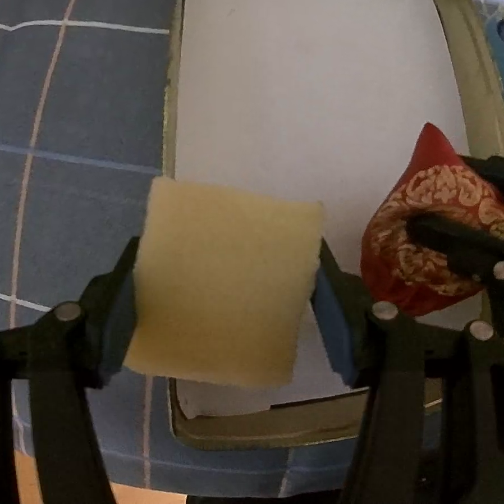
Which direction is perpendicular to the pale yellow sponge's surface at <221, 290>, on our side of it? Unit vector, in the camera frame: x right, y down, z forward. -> [0.13, 0.03, -0.99]
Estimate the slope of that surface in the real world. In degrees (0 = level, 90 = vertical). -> 1°.
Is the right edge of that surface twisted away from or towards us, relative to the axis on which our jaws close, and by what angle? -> Away from us by 3°.
